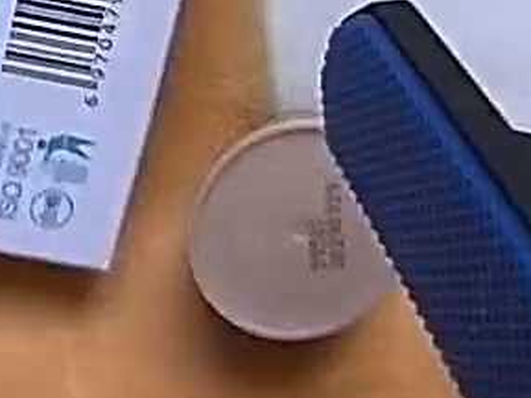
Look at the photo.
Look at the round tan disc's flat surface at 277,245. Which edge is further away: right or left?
right
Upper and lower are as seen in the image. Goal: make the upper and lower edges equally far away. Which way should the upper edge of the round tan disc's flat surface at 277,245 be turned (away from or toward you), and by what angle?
turn it 7° away from me
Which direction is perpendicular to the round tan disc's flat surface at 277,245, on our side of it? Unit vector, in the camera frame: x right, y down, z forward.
(0.17, 0.08, -0.98)
